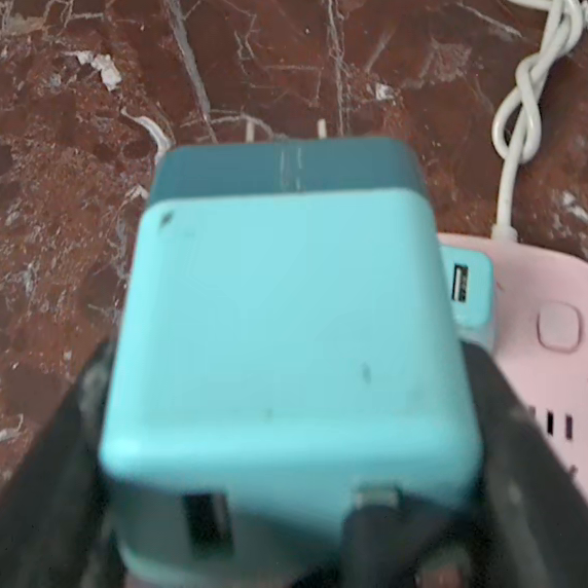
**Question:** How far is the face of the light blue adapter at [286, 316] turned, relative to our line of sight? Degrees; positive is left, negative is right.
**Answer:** 3

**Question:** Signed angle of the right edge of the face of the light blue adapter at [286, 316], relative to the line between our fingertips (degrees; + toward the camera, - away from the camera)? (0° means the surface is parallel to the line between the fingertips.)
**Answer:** 3

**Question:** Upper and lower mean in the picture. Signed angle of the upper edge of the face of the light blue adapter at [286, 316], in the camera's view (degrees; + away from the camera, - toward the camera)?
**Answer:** 35

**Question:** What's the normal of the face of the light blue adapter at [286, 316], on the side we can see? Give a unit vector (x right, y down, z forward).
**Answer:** x=-0.03, y=-0.59, z=-0.80

